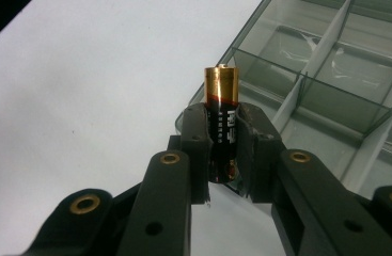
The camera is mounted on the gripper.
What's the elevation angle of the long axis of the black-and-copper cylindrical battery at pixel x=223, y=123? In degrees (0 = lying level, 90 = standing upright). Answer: 34°
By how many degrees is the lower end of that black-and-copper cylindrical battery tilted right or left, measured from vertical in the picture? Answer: Right by 2°
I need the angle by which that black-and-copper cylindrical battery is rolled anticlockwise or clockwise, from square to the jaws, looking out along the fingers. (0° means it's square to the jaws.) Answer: Anticlockwise by 3°
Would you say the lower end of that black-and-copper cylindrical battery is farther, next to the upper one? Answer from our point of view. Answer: Yes
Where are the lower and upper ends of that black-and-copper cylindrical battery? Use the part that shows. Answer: x=225, y=182 and x=221, y=64
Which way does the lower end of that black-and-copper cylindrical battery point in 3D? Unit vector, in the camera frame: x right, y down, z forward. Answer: [0.06, 0.97, 0.22]
